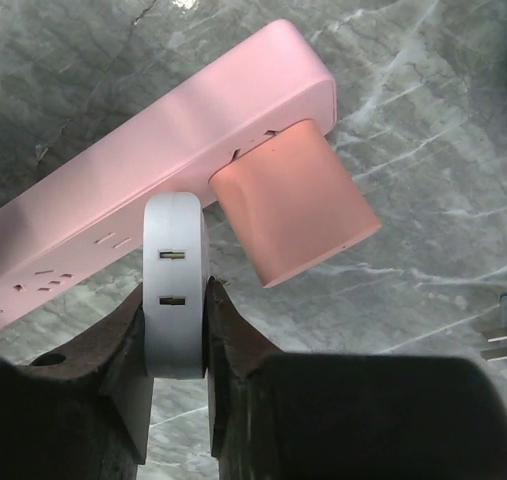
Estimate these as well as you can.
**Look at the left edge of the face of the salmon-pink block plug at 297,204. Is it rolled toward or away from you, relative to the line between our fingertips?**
away

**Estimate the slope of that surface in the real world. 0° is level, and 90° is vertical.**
37 degrees

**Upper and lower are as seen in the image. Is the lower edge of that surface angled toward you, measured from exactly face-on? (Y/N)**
Y

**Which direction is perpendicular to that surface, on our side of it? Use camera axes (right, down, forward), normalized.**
(-0.15, -0.15, -0.98)

